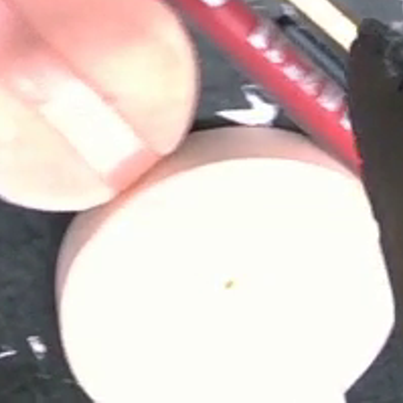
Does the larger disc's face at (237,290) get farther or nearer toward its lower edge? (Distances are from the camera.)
farther
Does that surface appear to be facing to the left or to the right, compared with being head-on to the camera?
to the right
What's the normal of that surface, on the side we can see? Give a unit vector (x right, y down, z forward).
x=0.20, y=0.58, z=-0.79
